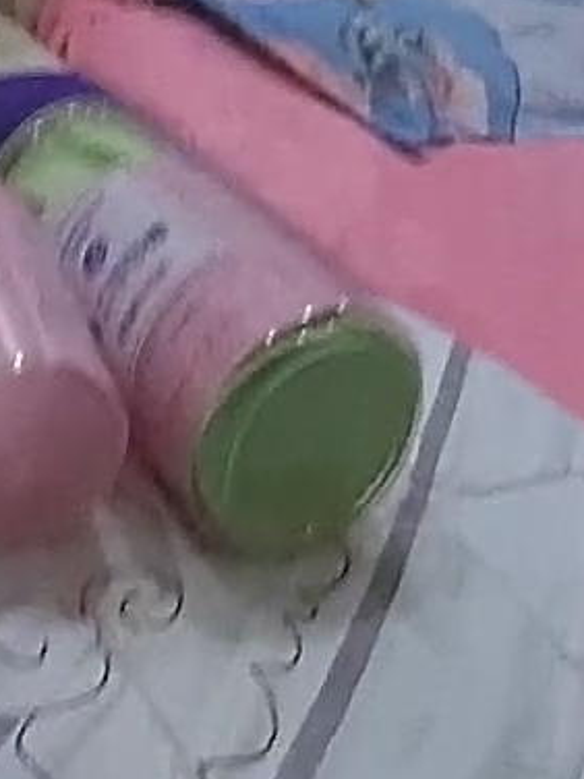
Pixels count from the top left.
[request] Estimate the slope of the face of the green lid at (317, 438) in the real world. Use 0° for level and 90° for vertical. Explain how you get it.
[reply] Normal (right, down, forward): (0.56, 0.49, -0.66)
Up: (0.21, -0.86, -0.47)
Result: 90°.
